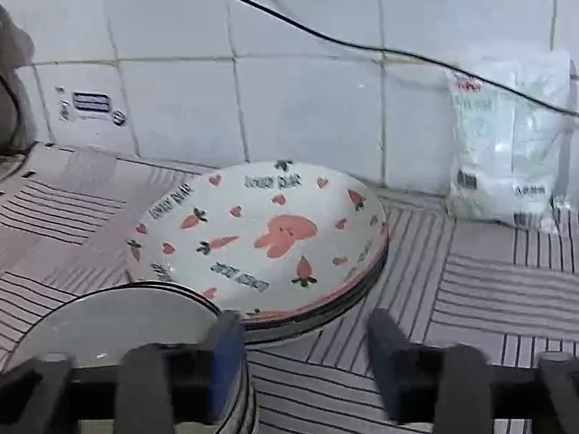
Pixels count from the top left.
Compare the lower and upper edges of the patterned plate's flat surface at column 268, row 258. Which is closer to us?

Lower

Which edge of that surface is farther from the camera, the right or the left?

Left

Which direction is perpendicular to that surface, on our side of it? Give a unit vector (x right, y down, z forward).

(-0.11, -0.82, -0.56)

